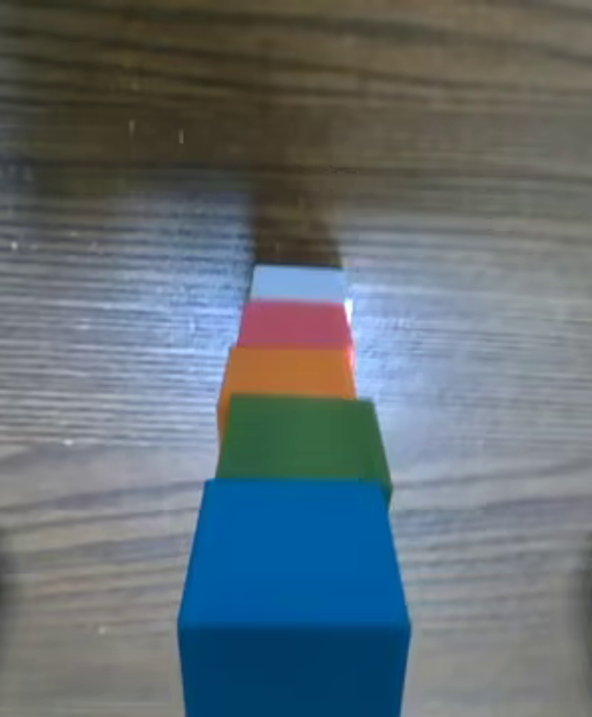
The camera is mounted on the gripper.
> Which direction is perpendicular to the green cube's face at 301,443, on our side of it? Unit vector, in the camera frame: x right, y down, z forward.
[0.05, -0.88, -0.47]
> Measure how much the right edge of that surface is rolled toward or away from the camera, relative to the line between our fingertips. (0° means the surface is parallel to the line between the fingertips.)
2 deg away
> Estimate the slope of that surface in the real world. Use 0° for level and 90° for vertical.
86 deg
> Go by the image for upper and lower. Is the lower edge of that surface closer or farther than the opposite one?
Closer
